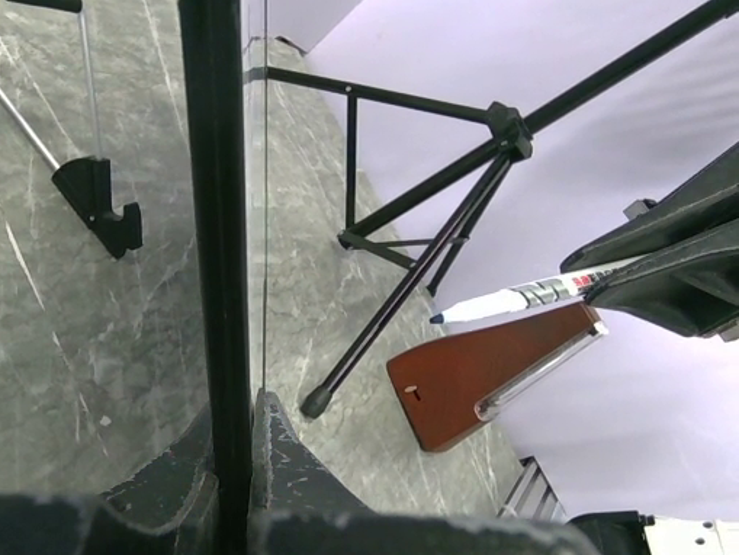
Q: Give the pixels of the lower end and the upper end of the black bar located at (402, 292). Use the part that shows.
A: (305, 416) and (508, 156)
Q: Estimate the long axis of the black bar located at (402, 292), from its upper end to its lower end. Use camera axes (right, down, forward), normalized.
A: x=-0.58, y=0.73, z=-0.36
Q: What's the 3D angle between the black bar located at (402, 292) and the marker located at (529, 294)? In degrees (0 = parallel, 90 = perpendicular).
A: 35 deg
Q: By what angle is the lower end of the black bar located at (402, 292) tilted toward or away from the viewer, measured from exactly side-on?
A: Toward the viewer by 24 deg
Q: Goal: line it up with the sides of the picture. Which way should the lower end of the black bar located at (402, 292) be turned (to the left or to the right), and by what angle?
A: Turn it to the right by 38 deg
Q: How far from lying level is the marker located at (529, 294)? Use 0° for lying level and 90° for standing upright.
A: 37 deg
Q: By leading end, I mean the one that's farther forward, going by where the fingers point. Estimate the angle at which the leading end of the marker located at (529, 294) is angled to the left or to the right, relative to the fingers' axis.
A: To the right by 68 deg
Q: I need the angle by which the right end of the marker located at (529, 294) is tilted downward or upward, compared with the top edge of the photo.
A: Upward by 16 deg
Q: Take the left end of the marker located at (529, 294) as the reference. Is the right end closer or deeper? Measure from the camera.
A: Deeper
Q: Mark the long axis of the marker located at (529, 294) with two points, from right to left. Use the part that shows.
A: (642, 263) and (430, 322)
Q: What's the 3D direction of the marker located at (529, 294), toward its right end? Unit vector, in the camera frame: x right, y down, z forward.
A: x=0.87, y=-0.21, z=0.45
